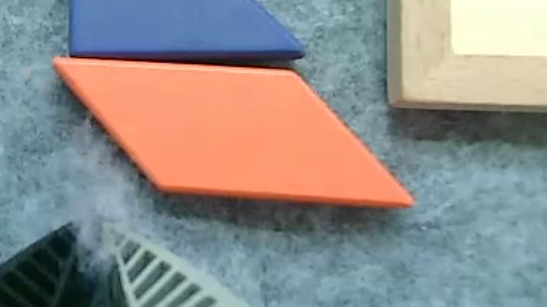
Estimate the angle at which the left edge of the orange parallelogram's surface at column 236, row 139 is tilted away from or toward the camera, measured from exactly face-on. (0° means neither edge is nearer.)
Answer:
toward the camera by 6°
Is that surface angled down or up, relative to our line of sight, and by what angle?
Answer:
up by 7°
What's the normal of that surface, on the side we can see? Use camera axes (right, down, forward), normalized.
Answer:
x=0.15, y=-0.10, z=-0.98
